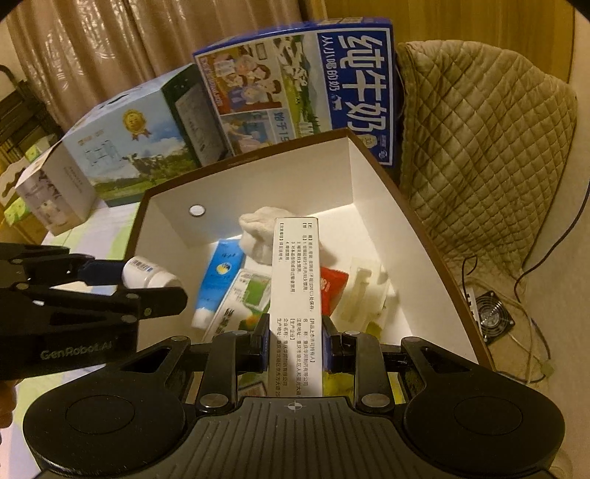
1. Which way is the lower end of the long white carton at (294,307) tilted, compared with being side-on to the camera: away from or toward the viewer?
Toward
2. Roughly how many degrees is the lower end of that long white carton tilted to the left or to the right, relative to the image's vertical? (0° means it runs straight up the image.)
Left by 2 degrees
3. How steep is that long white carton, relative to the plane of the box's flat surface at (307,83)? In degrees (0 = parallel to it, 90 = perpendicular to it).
76 degrees
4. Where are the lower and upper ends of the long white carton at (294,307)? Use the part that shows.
(291,397) and (298,217)
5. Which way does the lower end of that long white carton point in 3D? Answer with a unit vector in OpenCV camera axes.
(-0.04, 0.84, -0.54)
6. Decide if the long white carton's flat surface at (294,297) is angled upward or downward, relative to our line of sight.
Up
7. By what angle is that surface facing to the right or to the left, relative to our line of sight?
Left by 4 degrees
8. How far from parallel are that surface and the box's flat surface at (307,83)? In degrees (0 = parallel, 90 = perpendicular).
85 degrees
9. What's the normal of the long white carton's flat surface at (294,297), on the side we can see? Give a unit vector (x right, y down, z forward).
(-0.05, -0.55, -0.84)
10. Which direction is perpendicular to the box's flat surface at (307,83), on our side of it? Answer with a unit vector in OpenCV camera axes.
(-0.26, 0.77, -0.58)
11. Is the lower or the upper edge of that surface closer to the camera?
Upper
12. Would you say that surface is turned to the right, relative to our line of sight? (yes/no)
No
